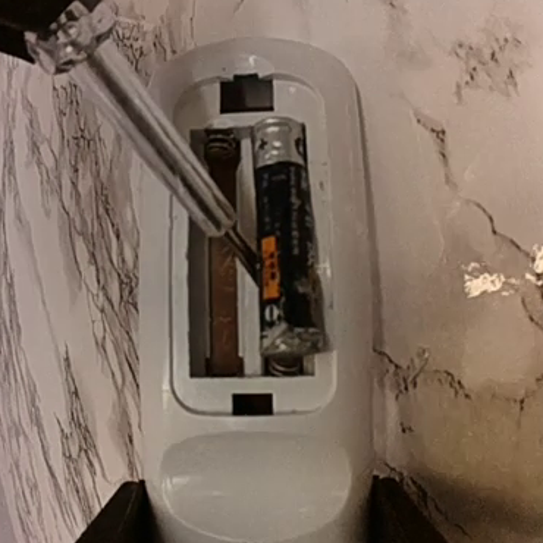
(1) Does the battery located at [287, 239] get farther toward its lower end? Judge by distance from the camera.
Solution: No
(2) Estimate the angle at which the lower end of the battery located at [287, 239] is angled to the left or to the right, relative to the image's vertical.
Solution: 4 degrees to the right
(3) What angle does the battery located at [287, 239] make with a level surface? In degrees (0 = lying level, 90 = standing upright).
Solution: 9 degrees
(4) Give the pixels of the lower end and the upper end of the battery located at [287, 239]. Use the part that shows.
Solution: [296, 362] and [277, 116]
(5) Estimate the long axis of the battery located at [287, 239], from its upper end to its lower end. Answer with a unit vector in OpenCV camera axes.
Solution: (0.06, 0.97, -0.23)
